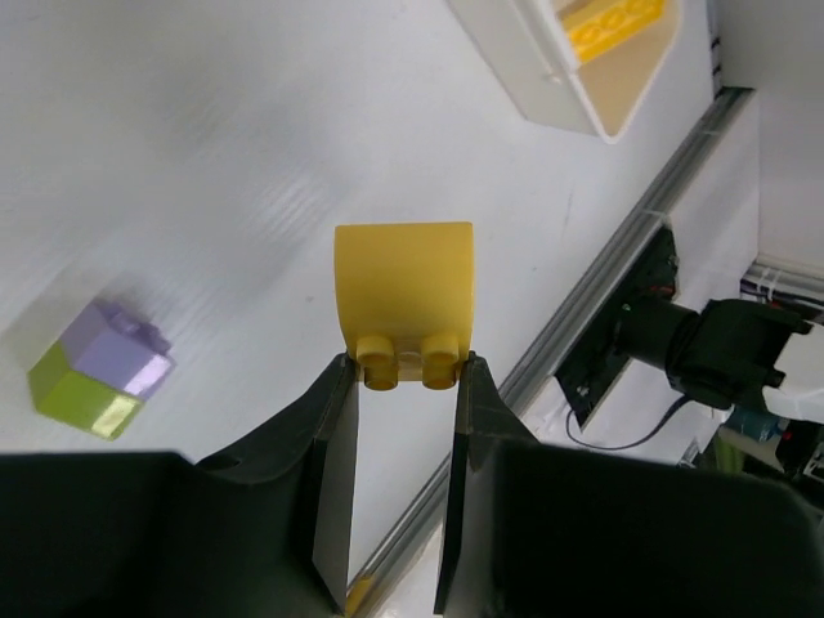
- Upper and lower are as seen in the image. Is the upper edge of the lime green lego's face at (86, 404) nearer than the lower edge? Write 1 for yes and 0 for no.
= 1
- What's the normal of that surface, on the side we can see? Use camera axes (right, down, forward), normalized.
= (0.55, 0.36, -0.76)
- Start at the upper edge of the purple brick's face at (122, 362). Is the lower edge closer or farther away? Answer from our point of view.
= Farther away
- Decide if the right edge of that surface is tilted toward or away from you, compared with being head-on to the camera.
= Away
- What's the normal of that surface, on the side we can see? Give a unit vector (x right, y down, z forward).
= (0.64, 0.28, -0.72)
